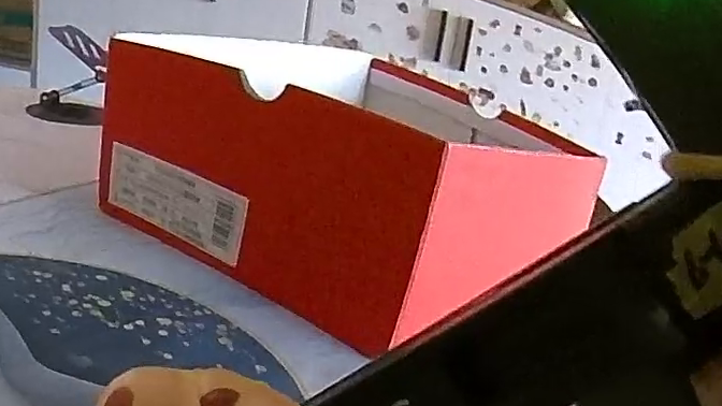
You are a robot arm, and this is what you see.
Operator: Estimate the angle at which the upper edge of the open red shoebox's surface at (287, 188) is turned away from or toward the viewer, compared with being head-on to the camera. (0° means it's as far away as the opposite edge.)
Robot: toward by 6 degrees
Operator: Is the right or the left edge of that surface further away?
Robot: left
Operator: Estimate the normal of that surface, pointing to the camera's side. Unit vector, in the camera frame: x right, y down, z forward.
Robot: [-0.52, 0.08, -0.85]
